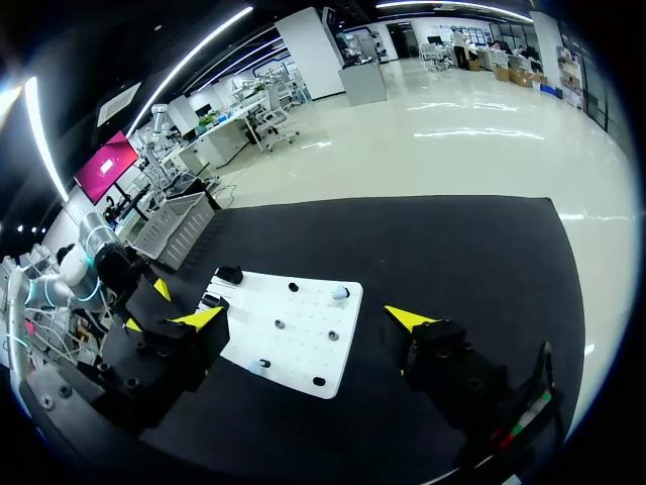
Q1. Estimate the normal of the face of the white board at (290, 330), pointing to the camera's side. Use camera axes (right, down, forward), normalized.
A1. (-0.32, -0.61, -0.72)

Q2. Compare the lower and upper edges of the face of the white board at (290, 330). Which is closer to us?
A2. the lower edge

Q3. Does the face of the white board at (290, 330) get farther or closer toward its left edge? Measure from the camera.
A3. farther

